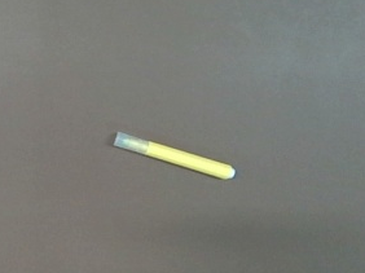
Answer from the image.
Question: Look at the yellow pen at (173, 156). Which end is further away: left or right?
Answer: Right.

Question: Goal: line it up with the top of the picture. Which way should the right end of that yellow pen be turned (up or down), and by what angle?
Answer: Turn it 16° up.

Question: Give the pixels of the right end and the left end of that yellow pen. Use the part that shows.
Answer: (235, 174) and (114, 138)

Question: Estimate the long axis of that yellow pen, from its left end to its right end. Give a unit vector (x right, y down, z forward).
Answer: [0.92, 0.30, 0.25]

